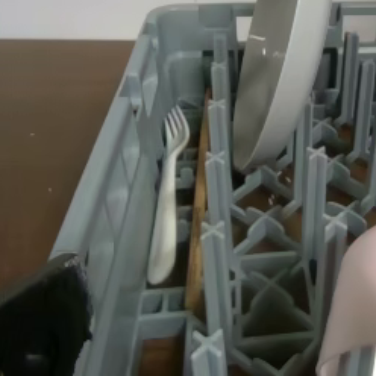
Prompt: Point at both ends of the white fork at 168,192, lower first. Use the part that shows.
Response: 157,284 and 179,107

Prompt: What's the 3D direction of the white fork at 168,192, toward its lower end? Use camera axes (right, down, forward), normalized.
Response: [-0.04, 0.69, -0.72]

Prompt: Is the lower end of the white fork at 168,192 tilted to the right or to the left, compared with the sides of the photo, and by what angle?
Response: 7 degrees left

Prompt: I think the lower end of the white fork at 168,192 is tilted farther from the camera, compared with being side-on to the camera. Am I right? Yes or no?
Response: no

